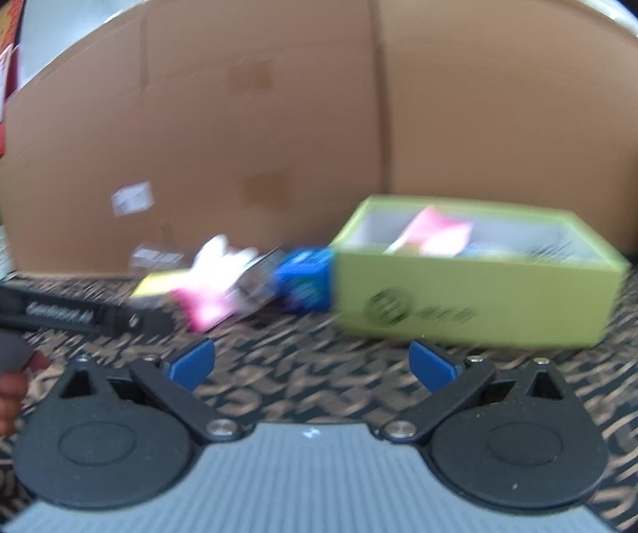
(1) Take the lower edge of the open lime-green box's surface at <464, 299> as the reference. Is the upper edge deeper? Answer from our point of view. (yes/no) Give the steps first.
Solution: Normal (right, down, forward): [-0.31, 0.43, -0.85]
Result: No
